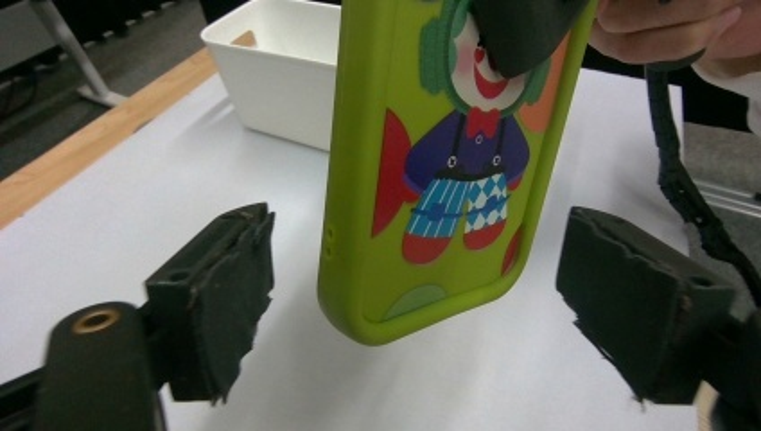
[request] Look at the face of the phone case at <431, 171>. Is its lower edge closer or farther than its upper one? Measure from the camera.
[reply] Farther.
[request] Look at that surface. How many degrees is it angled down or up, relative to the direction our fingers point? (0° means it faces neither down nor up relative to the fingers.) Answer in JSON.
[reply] {"direction": "down", "degrees": 9}
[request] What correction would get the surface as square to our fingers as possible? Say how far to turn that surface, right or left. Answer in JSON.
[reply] {"turn": "left", "degrees": 36}
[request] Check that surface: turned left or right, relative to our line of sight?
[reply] Right.
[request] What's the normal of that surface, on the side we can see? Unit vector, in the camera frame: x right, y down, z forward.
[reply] [0.58, 0.36, -0.73]
